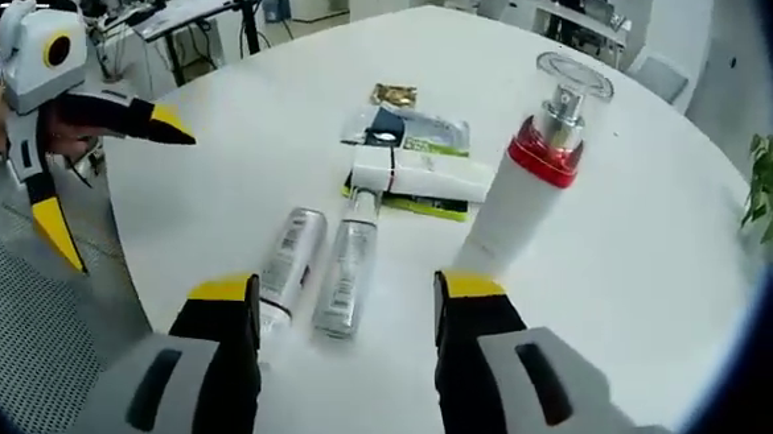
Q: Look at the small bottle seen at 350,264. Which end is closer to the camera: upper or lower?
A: Lower.
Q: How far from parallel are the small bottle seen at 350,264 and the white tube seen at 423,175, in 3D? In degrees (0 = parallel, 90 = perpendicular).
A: 83°.
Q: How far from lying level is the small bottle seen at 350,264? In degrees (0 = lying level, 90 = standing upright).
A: 0°.
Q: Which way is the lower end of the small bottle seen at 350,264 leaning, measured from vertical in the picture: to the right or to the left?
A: Left.
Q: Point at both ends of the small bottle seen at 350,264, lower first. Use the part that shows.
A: 332,336 and 368,190
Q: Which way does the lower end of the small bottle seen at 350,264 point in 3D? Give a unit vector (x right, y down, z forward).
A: (-0.12, 0.79, -0.60)
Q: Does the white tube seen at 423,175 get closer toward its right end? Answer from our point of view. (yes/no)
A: No.
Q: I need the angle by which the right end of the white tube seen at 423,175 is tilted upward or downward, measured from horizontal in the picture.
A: 8° down.
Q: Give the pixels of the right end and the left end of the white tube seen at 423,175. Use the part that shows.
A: 492,184 and 353,165
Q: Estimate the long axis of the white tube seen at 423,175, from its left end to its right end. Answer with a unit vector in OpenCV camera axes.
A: (0.98, 0.12, 0.18)
